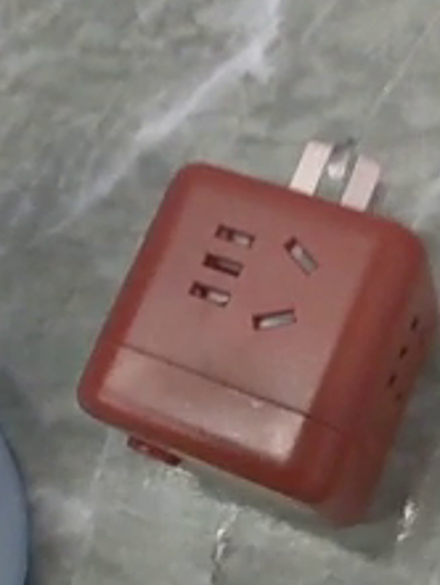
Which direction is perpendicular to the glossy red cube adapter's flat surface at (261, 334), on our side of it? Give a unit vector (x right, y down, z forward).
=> (-0.23, -0.27, -0.93)
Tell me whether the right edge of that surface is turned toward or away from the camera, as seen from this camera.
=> Toward
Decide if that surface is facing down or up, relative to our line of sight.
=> Up
